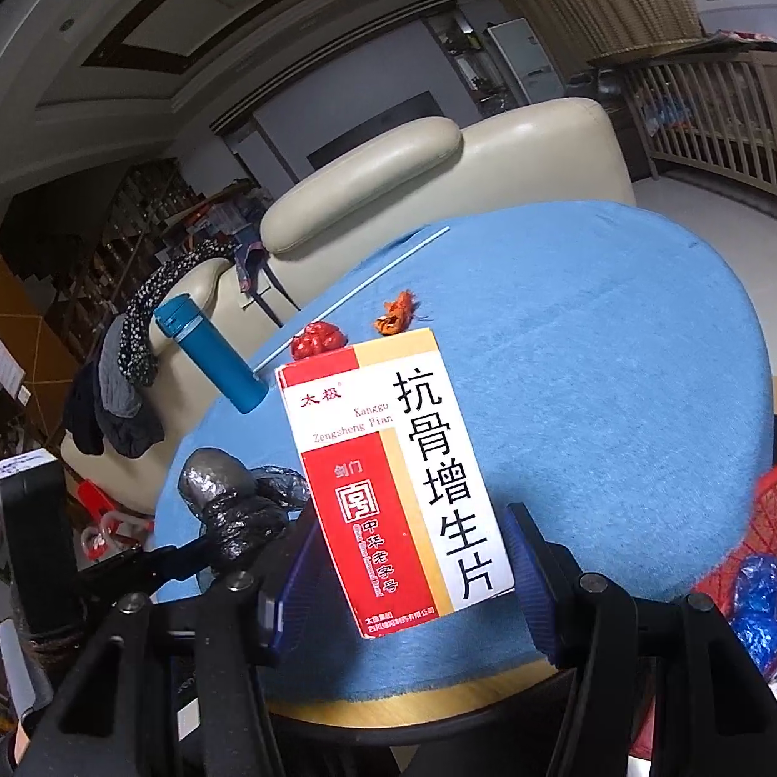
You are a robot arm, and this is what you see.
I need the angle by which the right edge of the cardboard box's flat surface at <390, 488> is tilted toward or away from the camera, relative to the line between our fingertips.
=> away from the camera by 10 deg
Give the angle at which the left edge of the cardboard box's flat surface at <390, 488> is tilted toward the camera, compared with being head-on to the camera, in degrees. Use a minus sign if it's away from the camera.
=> 7
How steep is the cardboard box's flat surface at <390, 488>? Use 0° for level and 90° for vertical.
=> 53 deg
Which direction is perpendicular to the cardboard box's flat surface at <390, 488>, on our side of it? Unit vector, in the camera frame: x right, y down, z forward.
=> (0.12, -0.26, -0.96)
